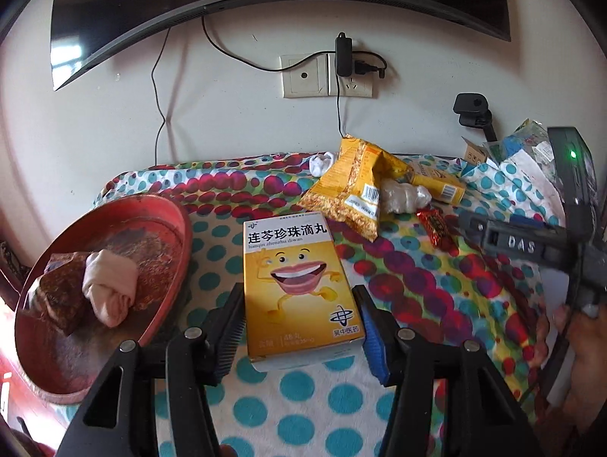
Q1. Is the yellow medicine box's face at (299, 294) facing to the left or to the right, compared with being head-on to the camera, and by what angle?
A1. Left by 5 deg

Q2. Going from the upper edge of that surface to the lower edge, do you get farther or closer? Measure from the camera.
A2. Closer

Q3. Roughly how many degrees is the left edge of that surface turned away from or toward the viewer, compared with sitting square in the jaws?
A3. Away by 5 deg

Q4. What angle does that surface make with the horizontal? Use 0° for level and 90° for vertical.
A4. 5 deg

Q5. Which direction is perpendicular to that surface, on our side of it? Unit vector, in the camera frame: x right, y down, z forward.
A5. [-0.06, -0.71, -0.71]

